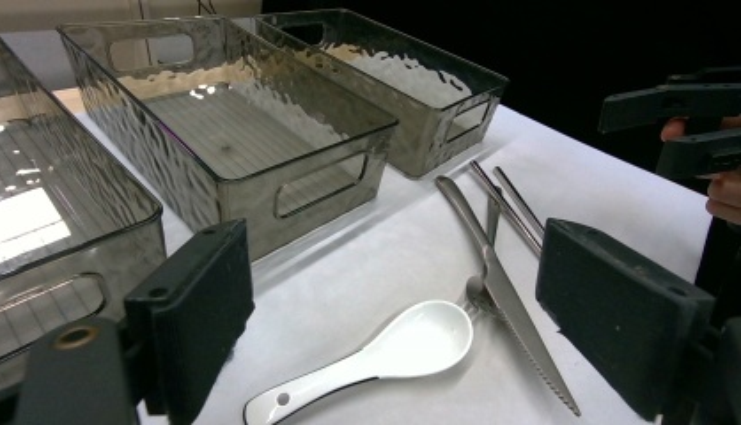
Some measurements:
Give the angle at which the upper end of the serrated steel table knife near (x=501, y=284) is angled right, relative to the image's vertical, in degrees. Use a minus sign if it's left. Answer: -27
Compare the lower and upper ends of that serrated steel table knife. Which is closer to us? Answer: Lower.
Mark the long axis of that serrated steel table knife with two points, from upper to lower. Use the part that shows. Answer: (x=445, y=173) and (x=569, y=418)
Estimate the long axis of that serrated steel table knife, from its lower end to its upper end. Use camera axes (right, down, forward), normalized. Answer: x=-0.12, y=-0.61, z=0.78
